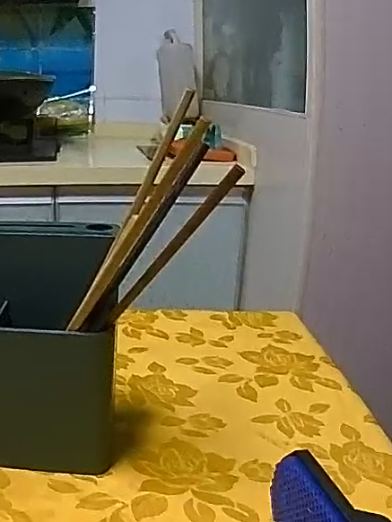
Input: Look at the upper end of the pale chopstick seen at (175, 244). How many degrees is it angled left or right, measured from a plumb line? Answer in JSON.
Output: {"direction": "right", "degrees": 34}
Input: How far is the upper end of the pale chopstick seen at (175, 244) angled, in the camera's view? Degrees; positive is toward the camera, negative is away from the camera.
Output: 25
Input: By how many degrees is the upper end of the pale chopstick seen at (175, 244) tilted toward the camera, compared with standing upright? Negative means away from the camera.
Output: 13
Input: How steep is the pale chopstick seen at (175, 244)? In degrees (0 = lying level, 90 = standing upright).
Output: 54 degrees.
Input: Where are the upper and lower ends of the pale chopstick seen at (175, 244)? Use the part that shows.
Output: (241, 166) and (109, 321)
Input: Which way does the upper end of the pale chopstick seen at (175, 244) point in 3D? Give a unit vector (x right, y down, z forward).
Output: (0.61, -0.68, -0.40)
